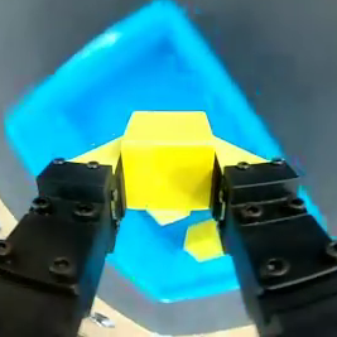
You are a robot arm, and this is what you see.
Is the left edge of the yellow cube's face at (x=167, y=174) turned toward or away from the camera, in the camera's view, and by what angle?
3° away
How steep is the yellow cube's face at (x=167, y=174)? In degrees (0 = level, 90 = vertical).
10°
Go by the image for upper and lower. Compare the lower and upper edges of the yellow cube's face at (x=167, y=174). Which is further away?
lower
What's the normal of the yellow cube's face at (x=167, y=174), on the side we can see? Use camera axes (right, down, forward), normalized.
[-0.04, 0.47, -0.88]
